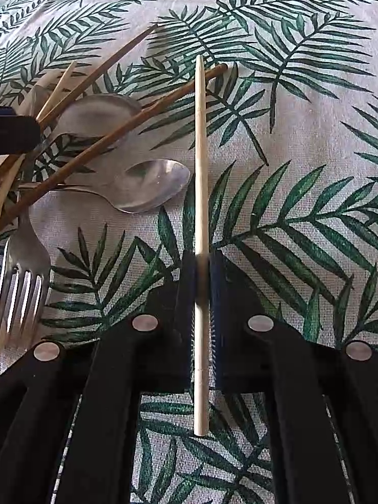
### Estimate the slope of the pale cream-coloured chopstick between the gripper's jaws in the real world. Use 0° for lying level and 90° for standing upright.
0 deg

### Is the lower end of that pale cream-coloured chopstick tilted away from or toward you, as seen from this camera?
toward

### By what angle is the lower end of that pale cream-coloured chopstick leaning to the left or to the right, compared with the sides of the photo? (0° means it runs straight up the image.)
1 deg right

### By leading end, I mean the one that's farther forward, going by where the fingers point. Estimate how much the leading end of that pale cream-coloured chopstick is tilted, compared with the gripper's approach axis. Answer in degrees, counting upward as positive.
44

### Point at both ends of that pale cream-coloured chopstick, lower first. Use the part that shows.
[203, 435] and [200, 55]

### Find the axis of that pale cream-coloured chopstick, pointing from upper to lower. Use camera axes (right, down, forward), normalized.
x=-0.01, y=0.94, z=-0.33

